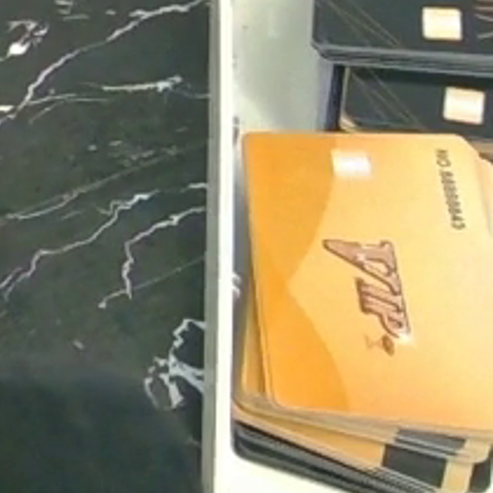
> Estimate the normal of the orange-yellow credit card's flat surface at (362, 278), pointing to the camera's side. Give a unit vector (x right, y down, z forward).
[0.09, -0.34, -0.94]
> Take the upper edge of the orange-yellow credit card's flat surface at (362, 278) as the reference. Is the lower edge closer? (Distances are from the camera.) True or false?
True
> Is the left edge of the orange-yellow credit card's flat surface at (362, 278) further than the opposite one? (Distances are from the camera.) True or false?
False
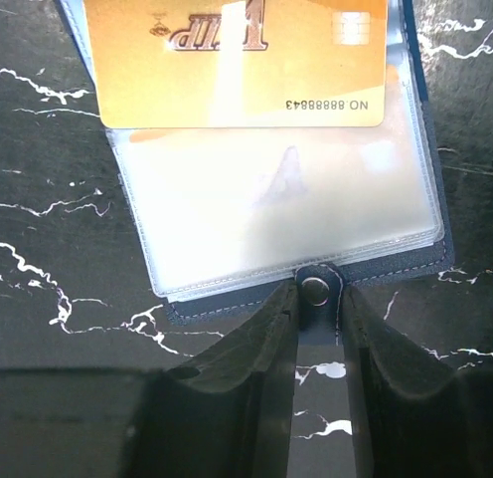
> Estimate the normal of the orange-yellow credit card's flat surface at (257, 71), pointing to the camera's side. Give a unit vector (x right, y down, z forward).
[-0.15, 0.25, -0.96]
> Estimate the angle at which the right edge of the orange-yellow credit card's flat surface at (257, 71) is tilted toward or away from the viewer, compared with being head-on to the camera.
7° toward
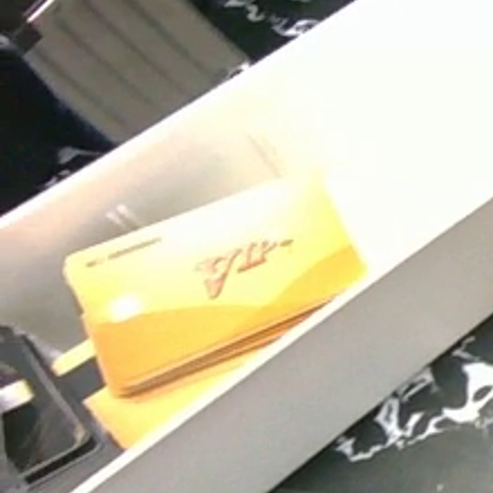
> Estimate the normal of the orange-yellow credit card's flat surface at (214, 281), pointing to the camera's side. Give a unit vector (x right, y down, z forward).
[-0.36, -0.45, -0.82]
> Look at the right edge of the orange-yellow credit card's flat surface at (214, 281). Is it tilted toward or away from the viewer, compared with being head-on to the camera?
Toward
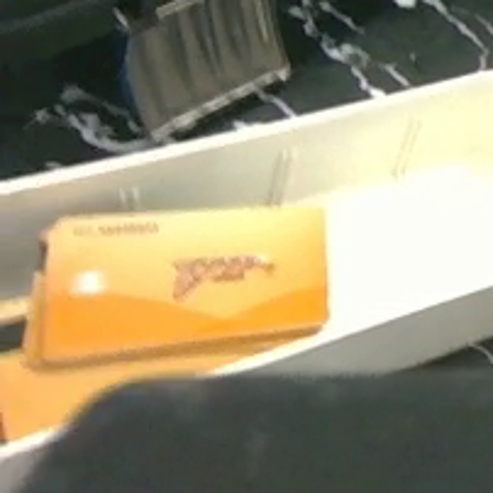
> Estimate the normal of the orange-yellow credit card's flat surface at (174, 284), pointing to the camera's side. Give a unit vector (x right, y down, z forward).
[0.02, -0.45, -0.89]
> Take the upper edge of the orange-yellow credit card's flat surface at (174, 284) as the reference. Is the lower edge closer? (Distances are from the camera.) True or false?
True
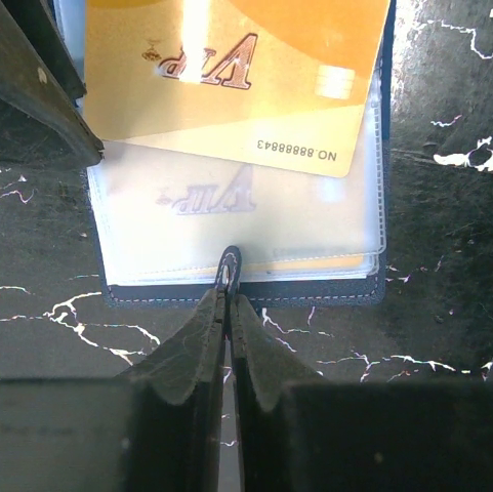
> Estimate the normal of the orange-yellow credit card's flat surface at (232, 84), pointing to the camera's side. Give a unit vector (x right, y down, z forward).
[-0.06, 0.37, -0.93]
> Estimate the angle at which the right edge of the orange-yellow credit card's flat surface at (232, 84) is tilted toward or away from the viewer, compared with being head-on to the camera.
5° toward
